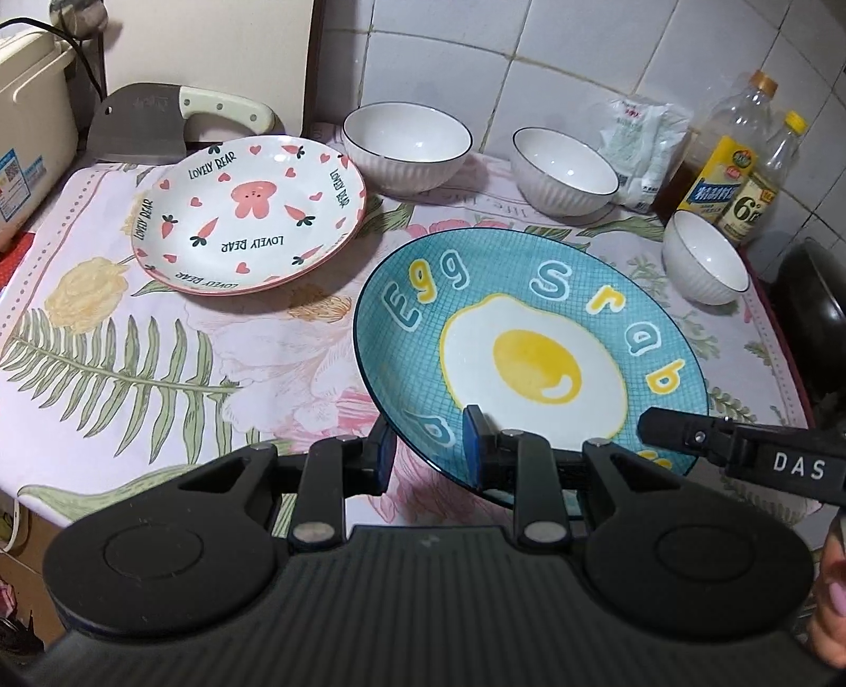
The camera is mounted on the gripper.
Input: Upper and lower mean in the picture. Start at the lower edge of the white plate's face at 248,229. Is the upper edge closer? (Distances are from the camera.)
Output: No
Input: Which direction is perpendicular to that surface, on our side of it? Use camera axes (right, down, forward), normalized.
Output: [0.17, -0.50, -0.85]
